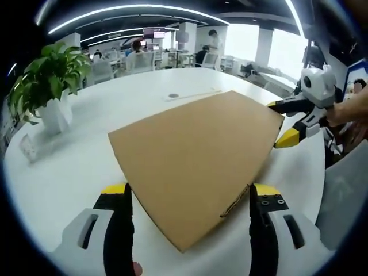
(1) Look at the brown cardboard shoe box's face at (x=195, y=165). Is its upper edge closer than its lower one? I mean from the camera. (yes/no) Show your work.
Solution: Normal (right, down, forward): [0.07, -0.73, -0.68]
Result: No
